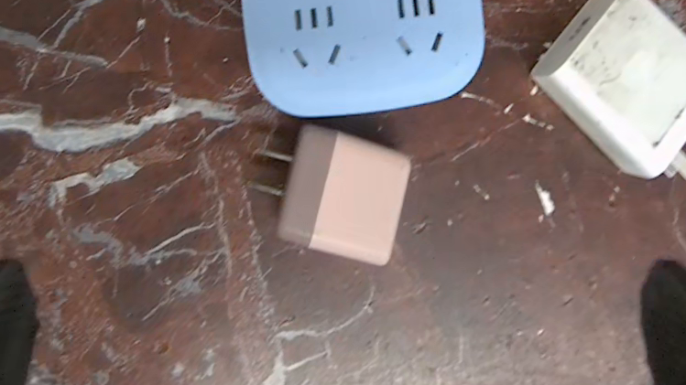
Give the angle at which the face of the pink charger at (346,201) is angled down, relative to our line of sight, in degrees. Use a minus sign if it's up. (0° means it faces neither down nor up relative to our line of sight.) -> 10
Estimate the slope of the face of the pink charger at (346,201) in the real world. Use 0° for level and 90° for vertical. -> 2°.
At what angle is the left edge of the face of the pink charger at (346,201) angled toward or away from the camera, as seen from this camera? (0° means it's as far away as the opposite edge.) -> 7° toward.
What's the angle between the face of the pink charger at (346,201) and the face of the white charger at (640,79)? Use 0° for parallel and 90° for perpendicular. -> 3°.
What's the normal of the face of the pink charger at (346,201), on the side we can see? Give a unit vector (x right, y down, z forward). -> (0.12, 0.16, -0.98)
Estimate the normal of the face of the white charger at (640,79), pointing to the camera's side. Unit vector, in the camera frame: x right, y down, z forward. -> (0.07, 0.15, -0.99)
